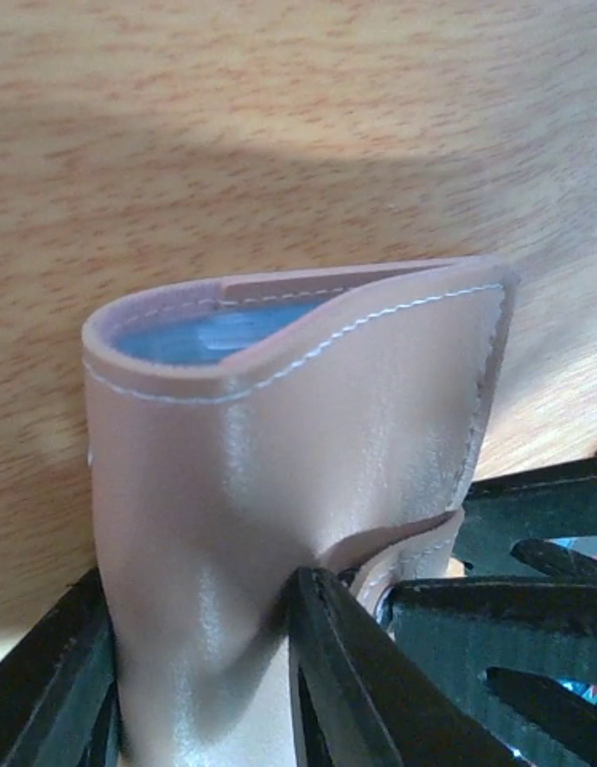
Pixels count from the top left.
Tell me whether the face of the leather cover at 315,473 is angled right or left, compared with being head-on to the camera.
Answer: right
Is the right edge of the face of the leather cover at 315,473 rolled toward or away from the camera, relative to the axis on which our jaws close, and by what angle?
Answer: 39 degrees away from the camera
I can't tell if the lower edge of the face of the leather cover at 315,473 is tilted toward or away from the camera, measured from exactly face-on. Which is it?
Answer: away from the camera
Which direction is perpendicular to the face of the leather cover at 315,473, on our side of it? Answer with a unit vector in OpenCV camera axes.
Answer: (0.71, 0.32, -0.62)
